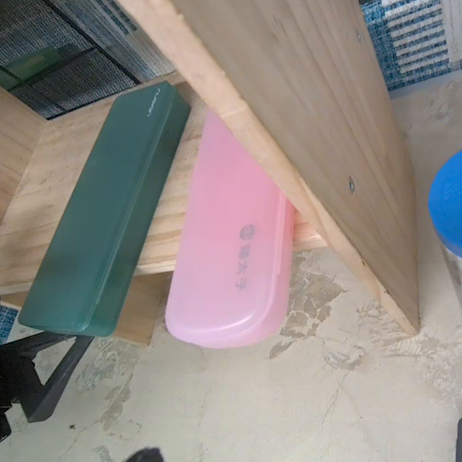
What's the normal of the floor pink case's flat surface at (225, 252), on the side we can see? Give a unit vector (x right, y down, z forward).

(-0.60, -0.45, -0.66)

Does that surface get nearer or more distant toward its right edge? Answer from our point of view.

Nearer.

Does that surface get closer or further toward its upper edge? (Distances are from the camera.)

Further.

